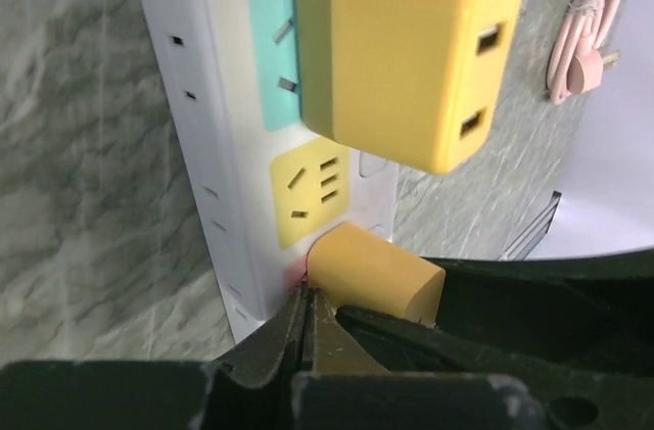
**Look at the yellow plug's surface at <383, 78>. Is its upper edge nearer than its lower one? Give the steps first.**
Normal (right, down, forward): [-0.63, 0.46, -0.62]
Result: Yes.

